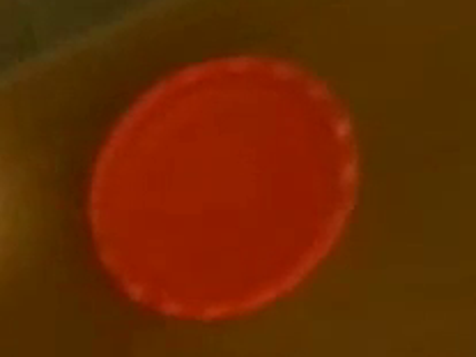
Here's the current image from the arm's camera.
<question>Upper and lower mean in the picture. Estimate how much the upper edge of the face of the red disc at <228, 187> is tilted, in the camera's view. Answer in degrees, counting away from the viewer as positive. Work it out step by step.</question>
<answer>Normal (right, down, forward): [0.22, 0.05, -0.97]
Result: -3</answer>
